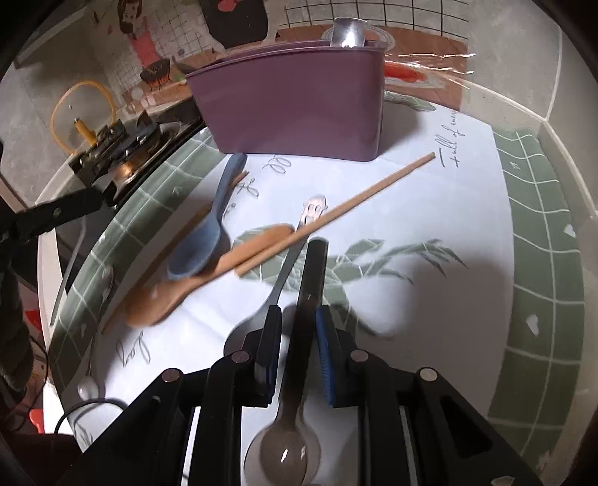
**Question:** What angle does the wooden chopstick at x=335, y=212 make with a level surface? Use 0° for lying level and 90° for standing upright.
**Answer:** 1 degree

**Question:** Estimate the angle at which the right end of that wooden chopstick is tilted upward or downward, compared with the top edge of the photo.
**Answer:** up by 31 degrees

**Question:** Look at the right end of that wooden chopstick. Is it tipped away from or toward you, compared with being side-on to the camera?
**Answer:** away

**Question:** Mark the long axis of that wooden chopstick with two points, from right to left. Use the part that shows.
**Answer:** x=435, y=153 and x=236, y=274

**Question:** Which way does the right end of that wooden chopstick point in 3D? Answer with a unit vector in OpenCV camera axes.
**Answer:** [0.83, -0.52, 0.20]

